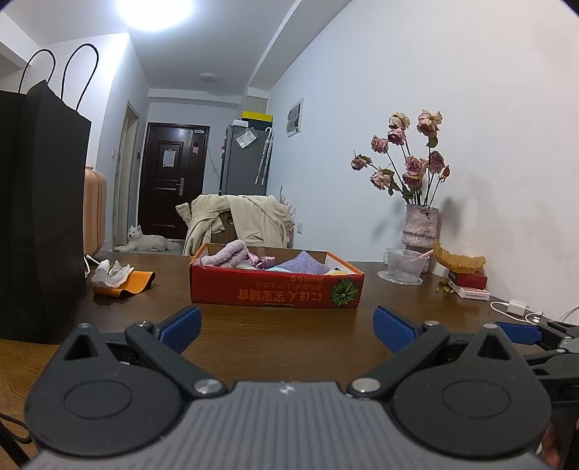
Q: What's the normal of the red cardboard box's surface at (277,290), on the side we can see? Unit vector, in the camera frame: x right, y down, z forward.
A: (0.20, 0.23, -0.95)
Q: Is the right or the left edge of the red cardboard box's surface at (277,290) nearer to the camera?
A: the left edge
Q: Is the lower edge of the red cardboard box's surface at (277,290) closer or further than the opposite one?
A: further
